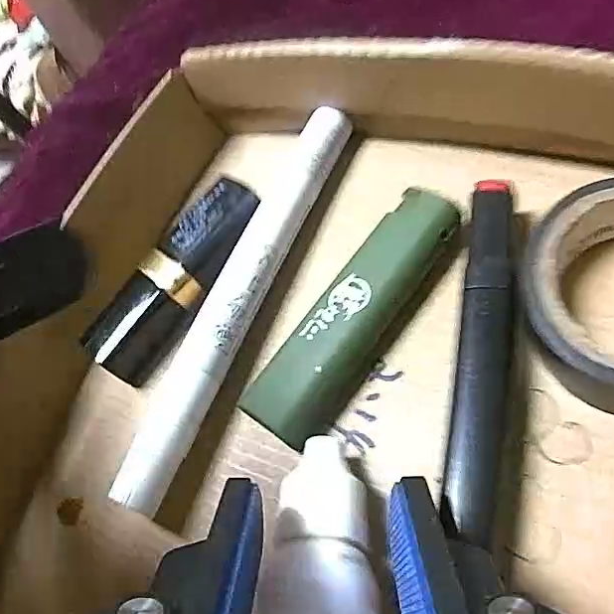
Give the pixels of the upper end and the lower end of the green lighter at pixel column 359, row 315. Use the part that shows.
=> column 448, row 196 and column 269, row 434
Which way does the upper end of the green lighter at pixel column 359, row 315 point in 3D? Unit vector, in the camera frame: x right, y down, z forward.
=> (0.60, -0.77, 0.20)
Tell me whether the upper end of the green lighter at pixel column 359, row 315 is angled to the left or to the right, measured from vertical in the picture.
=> right
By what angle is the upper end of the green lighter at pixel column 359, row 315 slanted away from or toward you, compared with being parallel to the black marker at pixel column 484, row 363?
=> 11 deg toward
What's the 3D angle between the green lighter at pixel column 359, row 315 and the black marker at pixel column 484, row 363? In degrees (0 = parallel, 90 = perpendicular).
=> 28 deg
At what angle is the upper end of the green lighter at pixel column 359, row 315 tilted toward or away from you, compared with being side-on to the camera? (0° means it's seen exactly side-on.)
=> 15 deg away
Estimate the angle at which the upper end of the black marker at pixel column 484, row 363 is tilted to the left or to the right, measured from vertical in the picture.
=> 5 deg right
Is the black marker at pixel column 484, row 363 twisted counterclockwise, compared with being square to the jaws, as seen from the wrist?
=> no
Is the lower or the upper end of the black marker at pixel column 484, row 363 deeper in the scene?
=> upper
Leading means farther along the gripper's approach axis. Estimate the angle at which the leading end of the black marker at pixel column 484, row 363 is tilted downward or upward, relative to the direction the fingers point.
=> 52 deg up
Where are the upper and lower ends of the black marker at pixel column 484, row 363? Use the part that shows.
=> column 495, row 180 and column 464, row 545
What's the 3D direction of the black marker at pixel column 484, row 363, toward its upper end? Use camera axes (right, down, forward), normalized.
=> (0.19, -0.88, 0.43)
